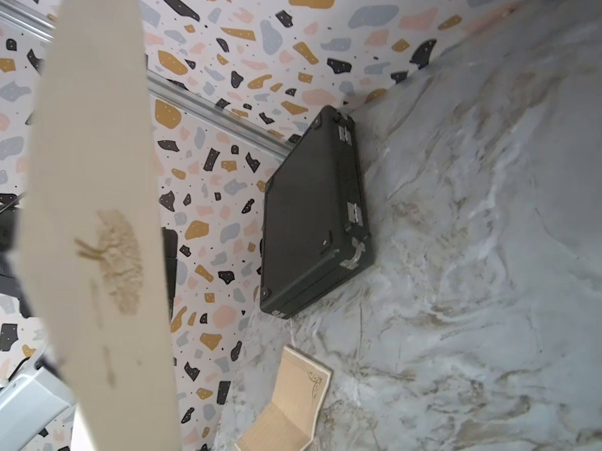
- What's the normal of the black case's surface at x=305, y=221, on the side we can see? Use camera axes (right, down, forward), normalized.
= x=-0.81, y=-0.36, z=-0.46
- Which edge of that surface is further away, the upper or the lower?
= Upper
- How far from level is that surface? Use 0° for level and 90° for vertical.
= 0 degrees
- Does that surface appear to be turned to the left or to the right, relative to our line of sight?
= Left
